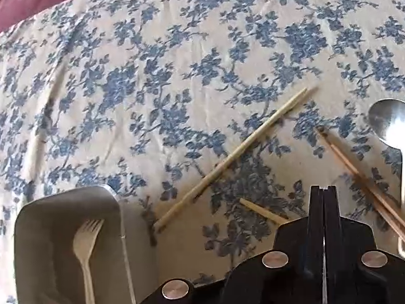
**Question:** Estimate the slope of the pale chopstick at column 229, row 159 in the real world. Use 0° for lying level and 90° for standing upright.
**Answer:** 0°

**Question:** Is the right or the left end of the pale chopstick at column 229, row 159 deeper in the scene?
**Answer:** right

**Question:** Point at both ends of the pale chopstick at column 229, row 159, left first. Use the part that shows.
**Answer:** column 154, row 231 and column 307, row 88

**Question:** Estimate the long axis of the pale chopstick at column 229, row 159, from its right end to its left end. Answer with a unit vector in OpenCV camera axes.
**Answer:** (-0.74, 0.65, -0.15)

